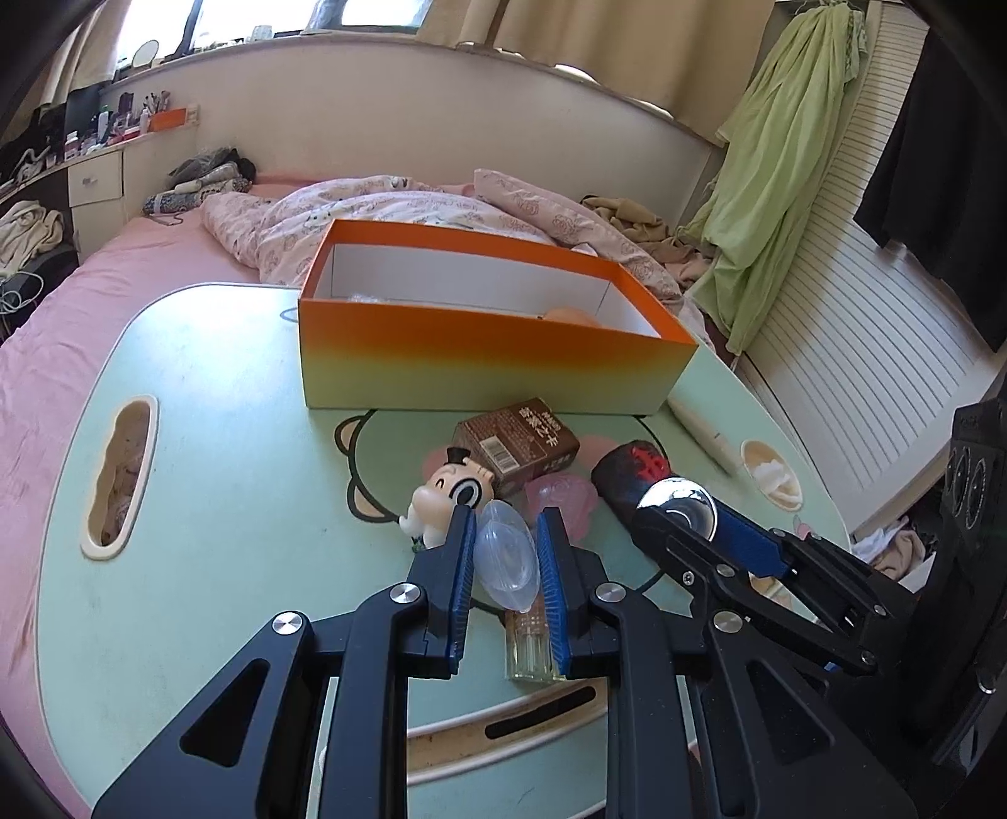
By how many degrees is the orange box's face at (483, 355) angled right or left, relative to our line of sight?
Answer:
16° right
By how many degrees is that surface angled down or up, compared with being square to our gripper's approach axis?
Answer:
34° down
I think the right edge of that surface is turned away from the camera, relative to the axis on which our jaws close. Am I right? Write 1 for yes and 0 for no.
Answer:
1
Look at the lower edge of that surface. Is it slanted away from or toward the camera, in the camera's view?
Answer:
Away
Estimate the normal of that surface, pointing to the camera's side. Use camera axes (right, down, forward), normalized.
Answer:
(0.25, 0.72, -0.65)
